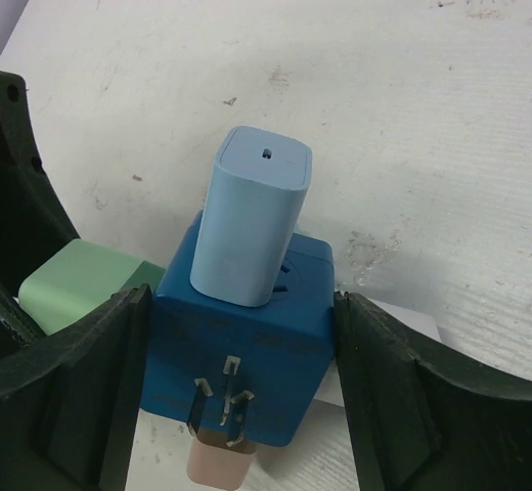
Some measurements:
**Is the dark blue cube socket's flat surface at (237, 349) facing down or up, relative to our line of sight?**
down

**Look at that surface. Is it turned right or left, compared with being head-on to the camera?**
left

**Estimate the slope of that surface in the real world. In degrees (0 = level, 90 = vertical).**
51 degrees

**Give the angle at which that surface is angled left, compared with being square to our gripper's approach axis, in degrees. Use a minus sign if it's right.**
10

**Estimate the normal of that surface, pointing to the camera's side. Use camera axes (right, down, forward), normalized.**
(-0.12, 0.47, -0.88)

